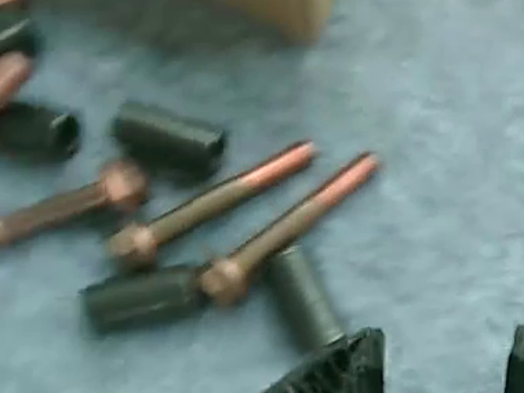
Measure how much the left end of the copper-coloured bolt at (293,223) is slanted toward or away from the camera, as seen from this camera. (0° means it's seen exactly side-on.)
10° toward.

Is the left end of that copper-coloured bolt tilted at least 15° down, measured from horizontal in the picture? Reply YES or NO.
YES

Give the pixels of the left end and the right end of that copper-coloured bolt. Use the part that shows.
(205,293) and (376,157)

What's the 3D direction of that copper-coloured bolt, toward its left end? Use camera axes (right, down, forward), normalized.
x=-0.77, y=0.61, z=-0.16

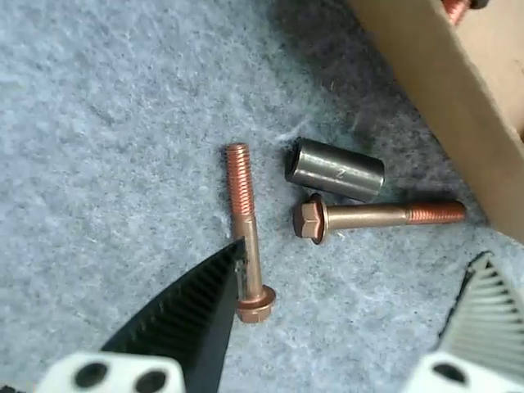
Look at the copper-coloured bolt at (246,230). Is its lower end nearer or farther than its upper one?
Farther.

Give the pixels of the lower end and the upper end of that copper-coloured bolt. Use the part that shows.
(259,322) and (233,143)

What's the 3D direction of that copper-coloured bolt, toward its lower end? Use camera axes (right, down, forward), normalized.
x=0.12, y=0.93, z=0.34

